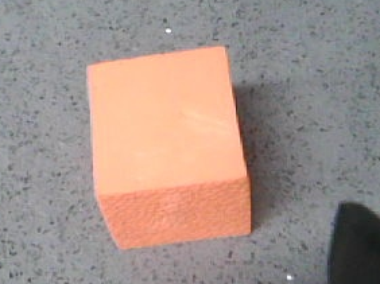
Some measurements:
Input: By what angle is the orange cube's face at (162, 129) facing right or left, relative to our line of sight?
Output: 8 deg left.
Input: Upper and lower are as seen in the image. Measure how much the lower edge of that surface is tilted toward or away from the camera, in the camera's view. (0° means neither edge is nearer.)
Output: 28 deg toward the camera.
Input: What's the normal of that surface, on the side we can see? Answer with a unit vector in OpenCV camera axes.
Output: x=-0.08, y=-0.45, z=-0.89
